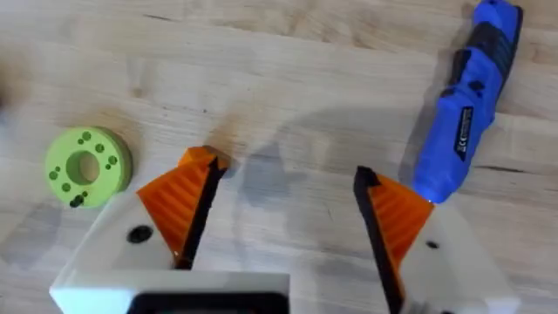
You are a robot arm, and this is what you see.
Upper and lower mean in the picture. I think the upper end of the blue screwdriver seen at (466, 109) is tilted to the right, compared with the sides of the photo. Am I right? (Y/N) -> Y
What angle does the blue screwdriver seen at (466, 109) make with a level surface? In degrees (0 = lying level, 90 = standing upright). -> 3°
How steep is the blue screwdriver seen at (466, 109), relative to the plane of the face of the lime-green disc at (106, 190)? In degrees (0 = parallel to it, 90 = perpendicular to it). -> 2°
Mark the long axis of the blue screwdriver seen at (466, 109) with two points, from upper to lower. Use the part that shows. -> (507, 0) and (431, 201)
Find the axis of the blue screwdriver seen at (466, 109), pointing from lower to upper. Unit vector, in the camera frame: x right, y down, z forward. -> x=0.35, y=-0.94, z=-0.03
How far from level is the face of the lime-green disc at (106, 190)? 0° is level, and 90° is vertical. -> 1°
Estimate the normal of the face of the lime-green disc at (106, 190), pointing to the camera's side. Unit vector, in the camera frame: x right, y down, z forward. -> x=-0.05, y=0.06, z=-1.00
